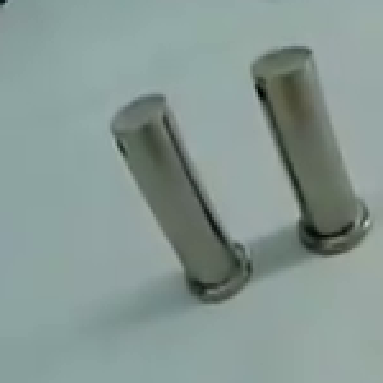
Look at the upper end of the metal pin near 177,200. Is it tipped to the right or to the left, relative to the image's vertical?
left

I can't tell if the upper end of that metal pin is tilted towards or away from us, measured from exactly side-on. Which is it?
towards

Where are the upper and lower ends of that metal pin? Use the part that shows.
132,103 and 231,293

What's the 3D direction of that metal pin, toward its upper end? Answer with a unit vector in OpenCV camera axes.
(-0.41, -0.77, -0.50)

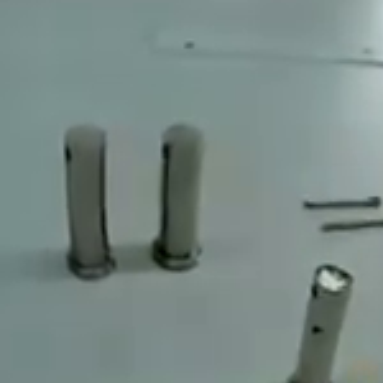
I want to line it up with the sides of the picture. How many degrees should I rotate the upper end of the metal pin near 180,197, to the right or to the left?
turn it 3 degrees left

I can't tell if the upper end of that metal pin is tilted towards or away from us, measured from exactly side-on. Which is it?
towards

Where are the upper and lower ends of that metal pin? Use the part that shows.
186,125 and 178,268

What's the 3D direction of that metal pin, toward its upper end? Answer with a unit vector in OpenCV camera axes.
(0.07, -0.84, -0.54)

